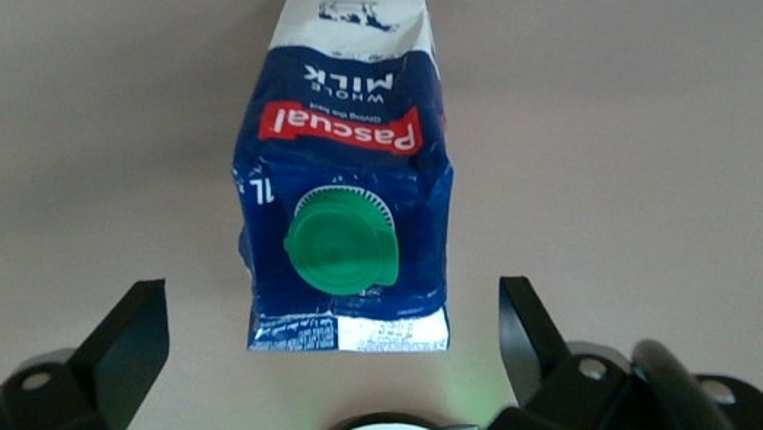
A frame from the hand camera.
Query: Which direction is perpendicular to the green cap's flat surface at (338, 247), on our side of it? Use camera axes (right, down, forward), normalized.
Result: x=-0.02, y=0.43, z=-0.90
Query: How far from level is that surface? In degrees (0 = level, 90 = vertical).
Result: 13°
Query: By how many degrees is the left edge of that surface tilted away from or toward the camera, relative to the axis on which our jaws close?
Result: 3° away from the camera
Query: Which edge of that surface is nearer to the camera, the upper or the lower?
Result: the upper edge
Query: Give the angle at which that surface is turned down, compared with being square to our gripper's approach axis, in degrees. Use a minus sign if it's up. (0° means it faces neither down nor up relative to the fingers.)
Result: 6
